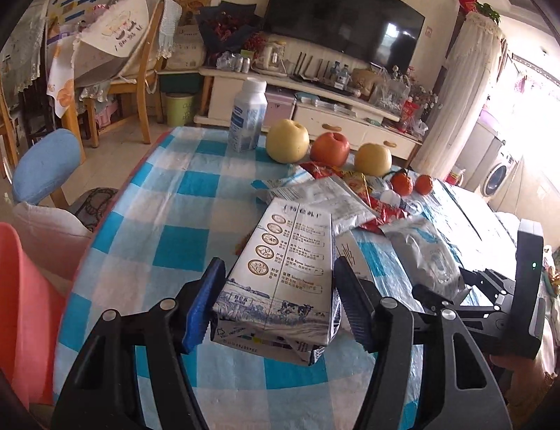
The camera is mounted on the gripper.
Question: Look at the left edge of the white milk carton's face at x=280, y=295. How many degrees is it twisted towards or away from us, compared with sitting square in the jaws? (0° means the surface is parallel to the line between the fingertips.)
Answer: 11° towards.

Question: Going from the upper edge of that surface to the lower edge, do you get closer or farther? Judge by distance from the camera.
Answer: Closer.

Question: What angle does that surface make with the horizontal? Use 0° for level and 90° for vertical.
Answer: 10°.

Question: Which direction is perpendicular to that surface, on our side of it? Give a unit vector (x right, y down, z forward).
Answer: [0.20, -0.81, -0.55]

